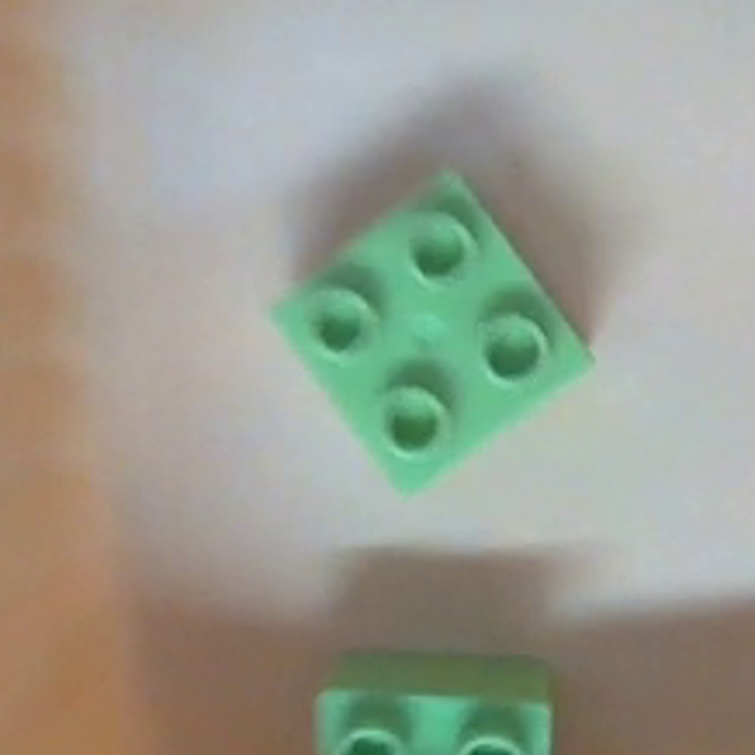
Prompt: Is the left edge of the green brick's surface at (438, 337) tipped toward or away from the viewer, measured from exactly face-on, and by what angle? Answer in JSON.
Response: {"direction": "away", "degrees": 1}

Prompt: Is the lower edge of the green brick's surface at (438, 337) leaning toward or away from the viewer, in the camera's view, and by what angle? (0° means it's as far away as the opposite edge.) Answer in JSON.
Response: {"direction": "away", "degrees": 4}

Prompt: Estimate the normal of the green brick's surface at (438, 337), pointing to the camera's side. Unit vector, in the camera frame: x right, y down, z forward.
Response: [-0.07, 0.10, -0.99]

